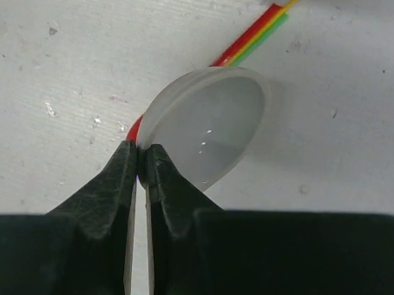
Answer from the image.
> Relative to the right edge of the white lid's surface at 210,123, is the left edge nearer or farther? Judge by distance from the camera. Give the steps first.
Normal (right, down, forward): (0.41, 0.49, -0.77)
Result: nearer
